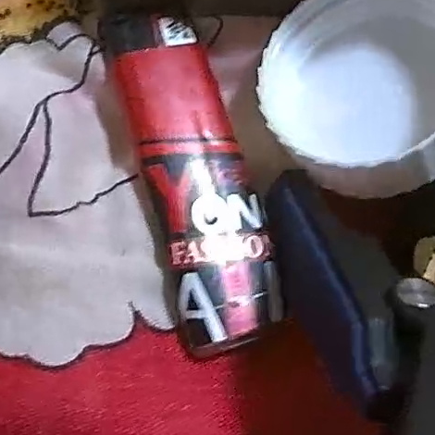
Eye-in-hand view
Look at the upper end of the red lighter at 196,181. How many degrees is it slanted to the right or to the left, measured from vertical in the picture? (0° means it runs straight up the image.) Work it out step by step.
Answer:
Ends: upper 144,13; lower 246,348
Result: 17° left
